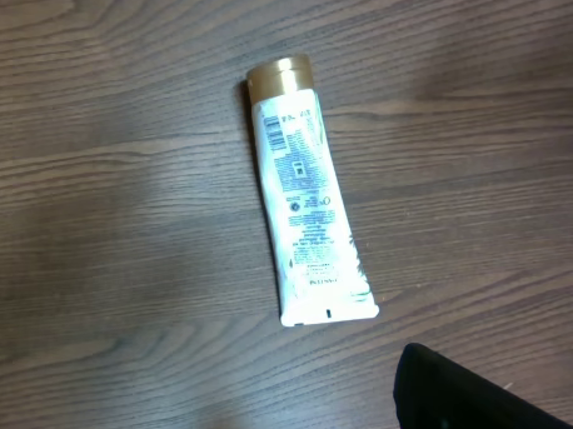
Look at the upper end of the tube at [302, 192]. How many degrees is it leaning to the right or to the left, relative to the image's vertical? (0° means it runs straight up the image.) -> 13° left
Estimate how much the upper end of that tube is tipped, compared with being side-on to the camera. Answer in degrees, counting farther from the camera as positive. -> -12
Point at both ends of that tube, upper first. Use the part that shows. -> [272, 62] and [330, 322]
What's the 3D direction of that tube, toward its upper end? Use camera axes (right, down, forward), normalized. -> (-0.22, -0.95, -0.23)
